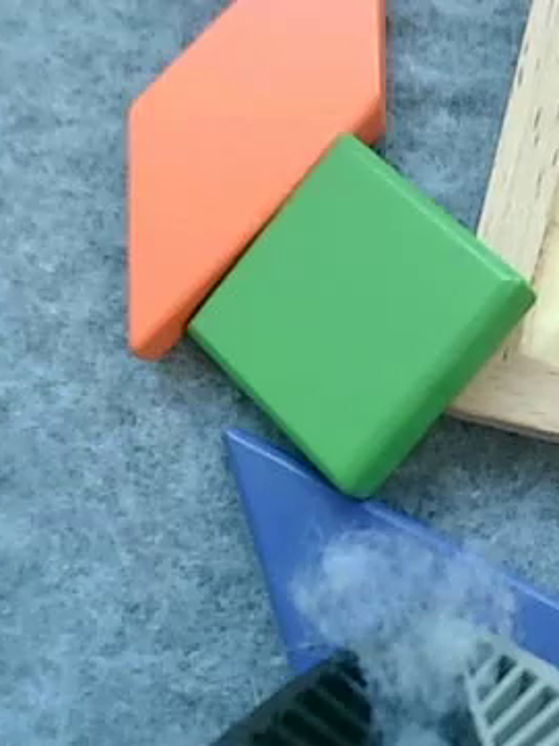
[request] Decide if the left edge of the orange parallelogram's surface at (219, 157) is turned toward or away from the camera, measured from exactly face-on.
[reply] Away from the camera
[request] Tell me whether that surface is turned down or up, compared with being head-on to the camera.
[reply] Up
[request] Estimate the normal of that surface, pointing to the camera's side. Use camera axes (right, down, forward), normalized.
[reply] x=-0.31, y=-0.19, z=-0.93
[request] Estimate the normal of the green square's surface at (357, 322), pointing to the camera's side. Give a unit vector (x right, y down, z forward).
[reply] x=-0.49, y=-0.19, z=-0.85
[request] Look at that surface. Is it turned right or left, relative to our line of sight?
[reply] Left
